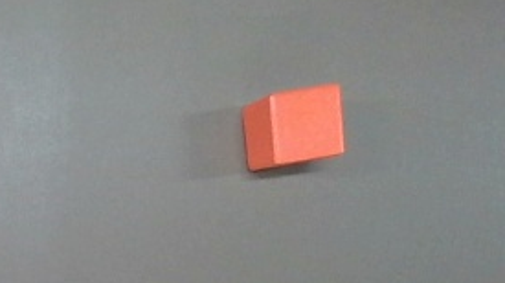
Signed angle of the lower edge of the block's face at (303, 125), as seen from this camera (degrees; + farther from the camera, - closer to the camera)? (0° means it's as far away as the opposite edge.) -6
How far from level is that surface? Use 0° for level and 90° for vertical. 1°
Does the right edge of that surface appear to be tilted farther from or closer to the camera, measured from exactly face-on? farther
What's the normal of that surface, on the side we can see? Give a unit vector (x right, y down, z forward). (0.39, -0.08, -0.92)
